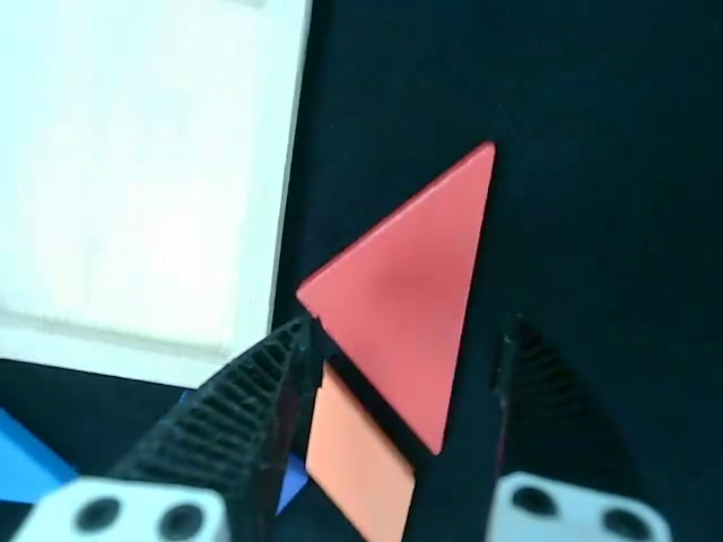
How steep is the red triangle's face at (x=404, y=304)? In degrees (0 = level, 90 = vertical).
1°
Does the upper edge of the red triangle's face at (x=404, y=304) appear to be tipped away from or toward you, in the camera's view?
toward
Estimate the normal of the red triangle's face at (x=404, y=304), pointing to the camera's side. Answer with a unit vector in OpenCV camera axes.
[-0.01, 0.30, -0.95]
